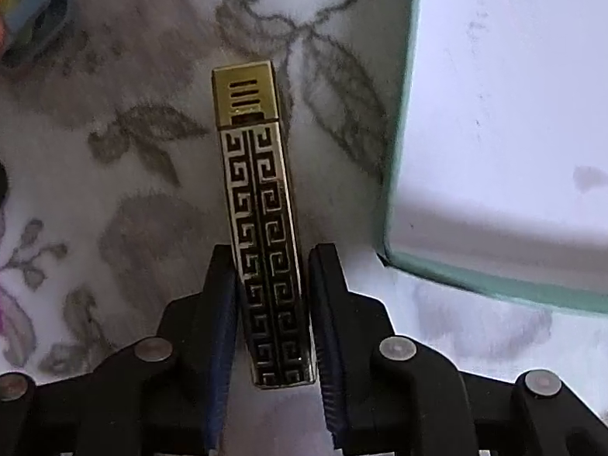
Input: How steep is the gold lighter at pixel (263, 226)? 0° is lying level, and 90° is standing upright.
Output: 2°.
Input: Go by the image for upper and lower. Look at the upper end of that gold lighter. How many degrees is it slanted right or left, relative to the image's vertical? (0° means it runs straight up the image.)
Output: Left by 8°.
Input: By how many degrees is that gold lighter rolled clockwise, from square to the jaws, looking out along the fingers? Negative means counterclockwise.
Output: -8
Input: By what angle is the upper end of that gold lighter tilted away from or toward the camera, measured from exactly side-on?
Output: Toward by 2°.
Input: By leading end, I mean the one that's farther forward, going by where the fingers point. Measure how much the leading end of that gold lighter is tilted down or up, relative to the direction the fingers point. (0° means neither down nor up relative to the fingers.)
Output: Up by 66°.
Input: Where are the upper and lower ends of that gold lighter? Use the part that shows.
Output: (242, 63) and (285, 386)
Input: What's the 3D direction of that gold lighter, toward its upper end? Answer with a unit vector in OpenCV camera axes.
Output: [-0.14, -0.99, -0.05]
